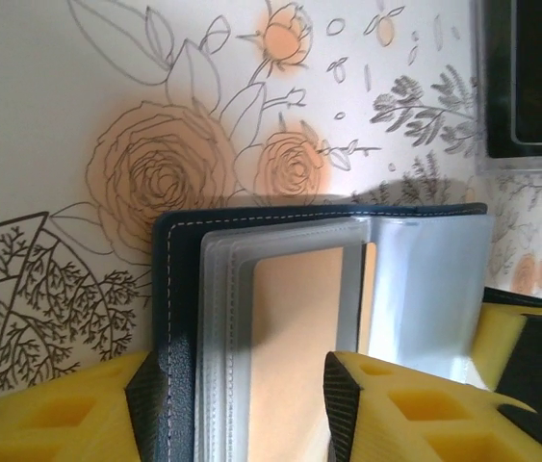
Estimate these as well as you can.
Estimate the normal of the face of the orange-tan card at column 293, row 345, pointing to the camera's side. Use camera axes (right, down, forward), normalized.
(0.64, 0.19, -0.75)
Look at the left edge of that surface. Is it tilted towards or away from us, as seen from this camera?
towards us
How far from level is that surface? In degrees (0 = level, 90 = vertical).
2 degrees
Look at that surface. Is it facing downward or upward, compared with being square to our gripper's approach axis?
upward
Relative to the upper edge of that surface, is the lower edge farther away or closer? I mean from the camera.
farther away
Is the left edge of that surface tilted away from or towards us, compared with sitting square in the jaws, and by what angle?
35 degrees towards us
